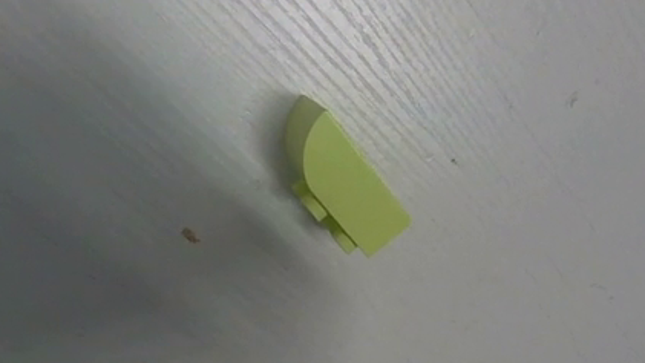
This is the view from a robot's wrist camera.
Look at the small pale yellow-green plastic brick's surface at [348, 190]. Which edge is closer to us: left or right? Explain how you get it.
Normal (right, down, forward): x=0.24, y=0.26, z=-0.94
Result: The left edge
